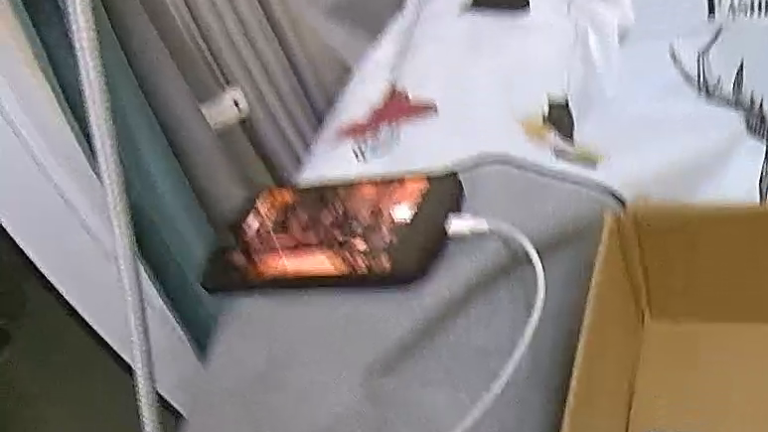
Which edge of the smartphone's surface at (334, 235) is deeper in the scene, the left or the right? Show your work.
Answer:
Normal (right, down, forward): [-0.35, -0.73, -0.59]
Result: left
